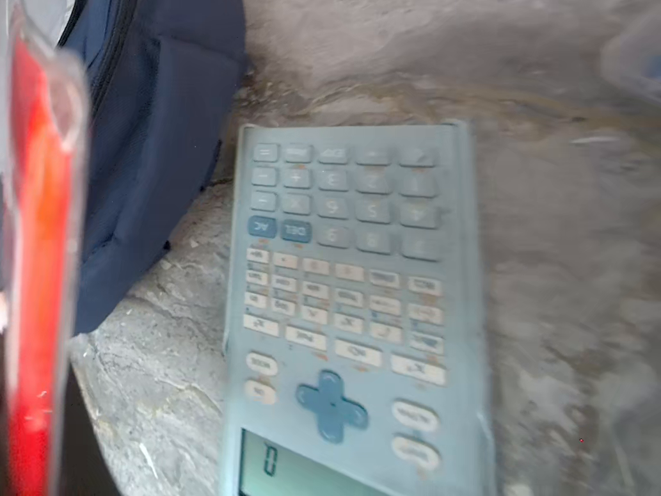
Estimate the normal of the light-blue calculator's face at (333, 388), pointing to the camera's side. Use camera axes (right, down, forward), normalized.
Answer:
[-0.19, -0.11, -0.97]
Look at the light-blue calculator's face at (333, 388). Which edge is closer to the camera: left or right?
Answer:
the right edge
